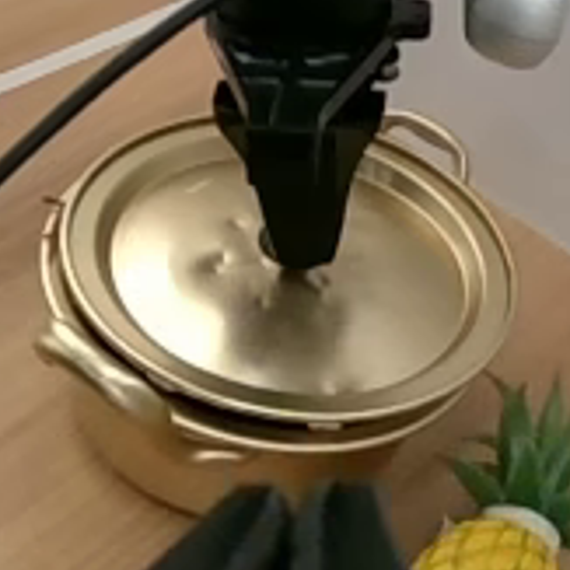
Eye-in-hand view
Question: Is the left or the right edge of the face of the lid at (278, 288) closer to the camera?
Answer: Left

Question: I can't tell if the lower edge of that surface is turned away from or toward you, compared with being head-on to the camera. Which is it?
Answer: Toward

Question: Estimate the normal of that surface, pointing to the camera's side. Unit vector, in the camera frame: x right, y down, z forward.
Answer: x=0.22, y=-0.72, z=-0.65

